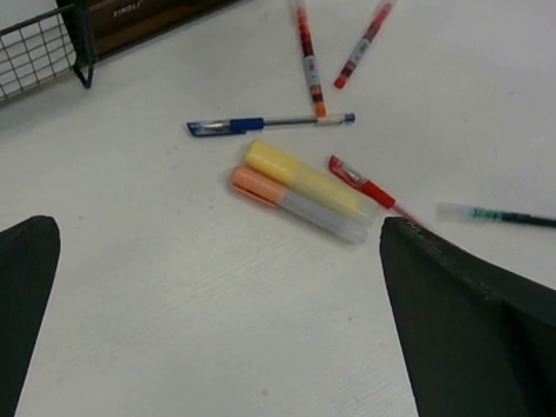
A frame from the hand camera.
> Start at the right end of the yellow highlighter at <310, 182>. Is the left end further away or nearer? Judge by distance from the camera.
nearer
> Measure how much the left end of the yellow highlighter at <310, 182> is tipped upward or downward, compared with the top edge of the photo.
up by 27 deg
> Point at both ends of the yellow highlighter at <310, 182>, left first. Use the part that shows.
<247, 150> and <375, 215>
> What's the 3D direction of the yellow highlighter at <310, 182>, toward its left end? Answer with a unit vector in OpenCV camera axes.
(-0.88, -0.44, -0.14)
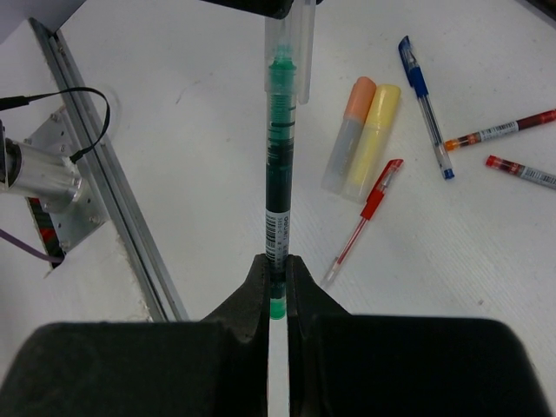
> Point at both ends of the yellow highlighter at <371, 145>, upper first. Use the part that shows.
<391, 84> and <353, 200>
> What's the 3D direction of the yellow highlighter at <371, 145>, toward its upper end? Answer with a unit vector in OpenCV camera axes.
(0.30, -0.95, -0.08)
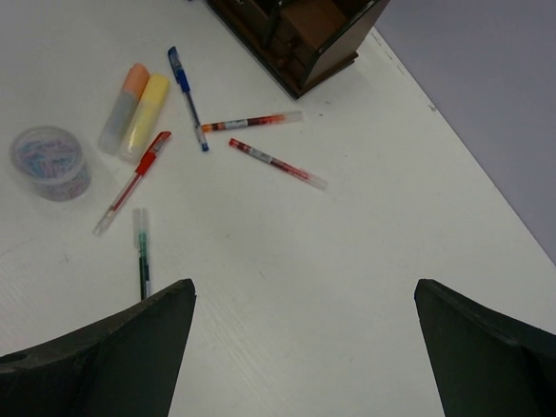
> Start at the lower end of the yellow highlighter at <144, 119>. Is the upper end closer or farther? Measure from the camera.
farther
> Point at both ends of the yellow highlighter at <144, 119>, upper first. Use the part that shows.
<162, 76> and <128, 161>
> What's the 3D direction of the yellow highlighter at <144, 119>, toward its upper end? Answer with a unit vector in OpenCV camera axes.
(0.25, -0.92, 0.30)
